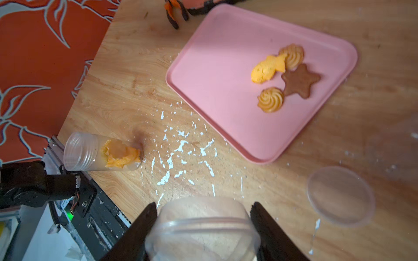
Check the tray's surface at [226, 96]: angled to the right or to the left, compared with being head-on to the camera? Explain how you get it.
Normal (right, down, forward): x=-0.41, y=-0.24, z=-0.88
Result: to the left
